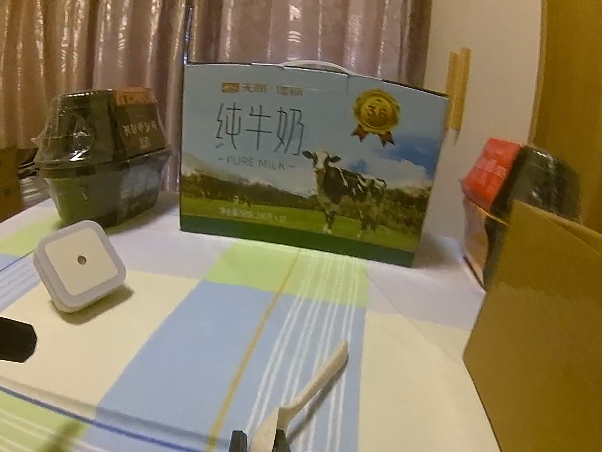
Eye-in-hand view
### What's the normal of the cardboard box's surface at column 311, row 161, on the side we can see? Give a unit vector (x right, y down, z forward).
(-0.10, 0.29, -0.95)

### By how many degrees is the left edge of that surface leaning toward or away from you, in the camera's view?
4 degrees away.

